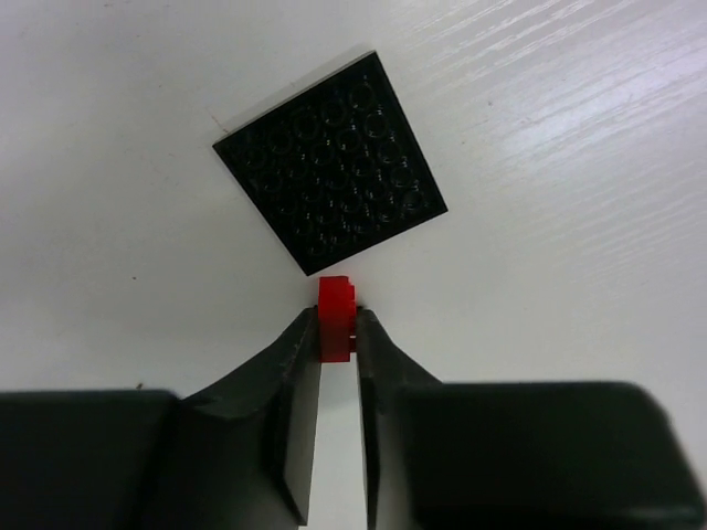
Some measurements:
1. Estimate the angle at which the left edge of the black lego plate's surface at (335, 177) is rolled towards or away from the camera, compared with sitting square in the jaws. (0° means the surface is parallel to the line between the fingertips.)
1° towards
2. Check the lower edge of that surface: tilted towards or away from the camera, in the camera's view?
away
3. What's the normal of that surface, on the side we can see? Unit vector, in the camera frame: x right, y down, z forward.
(0.02, 0.53, -0.85)
